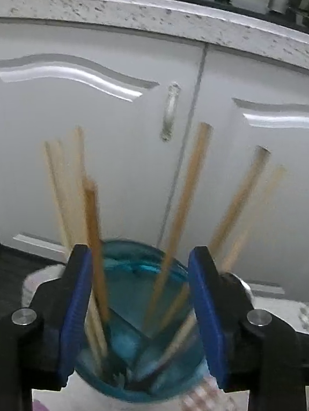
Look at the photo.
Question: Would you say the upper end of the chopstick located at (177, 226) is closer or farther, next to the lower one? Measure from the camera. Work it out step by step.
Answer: Ends: upper (207, 123); lower (145, 327)
Axis, lower to upper (right, down, forward): [0.24, -0.91, -0.34]
Result: Closer

